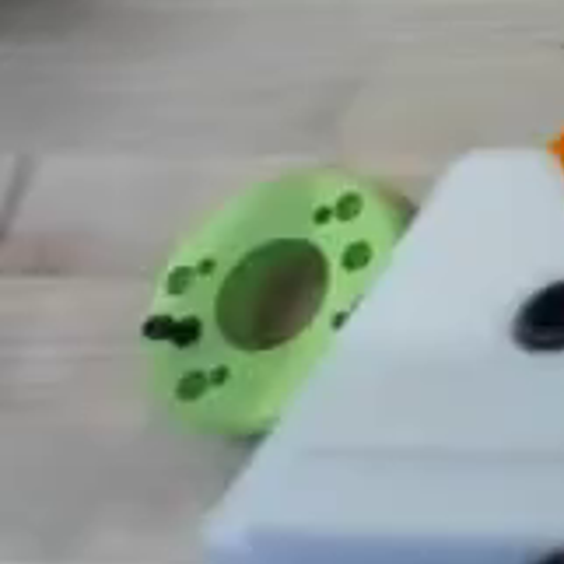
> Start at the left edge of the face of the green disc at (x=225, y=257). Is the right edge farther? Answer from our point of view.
No.
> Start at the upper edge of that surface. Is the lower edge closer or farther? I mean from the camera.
Closer.
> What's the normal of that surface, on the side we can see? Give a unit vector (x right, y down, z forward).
(-0.55, -0.27, -0.79)
